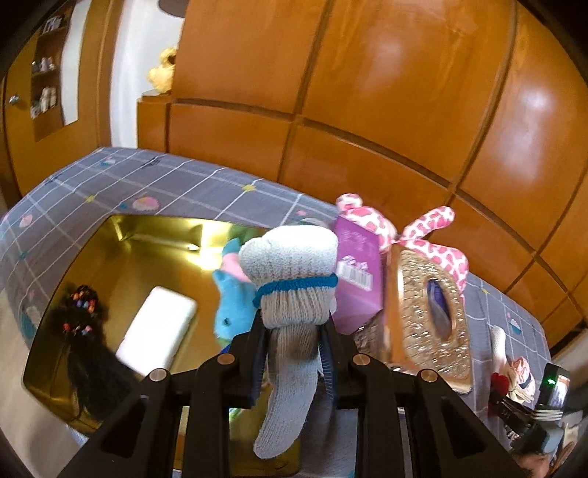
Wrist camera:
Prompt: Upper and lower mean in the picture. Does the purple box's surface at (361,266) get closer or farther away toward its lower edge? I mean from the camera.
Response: closer

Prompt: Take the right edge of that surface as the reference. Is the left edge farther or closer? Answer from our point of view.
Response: closer

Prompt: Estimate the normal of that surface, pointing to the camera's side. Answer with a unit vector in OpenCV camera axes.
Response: x=0.33, y=-0.70, z=-0.63

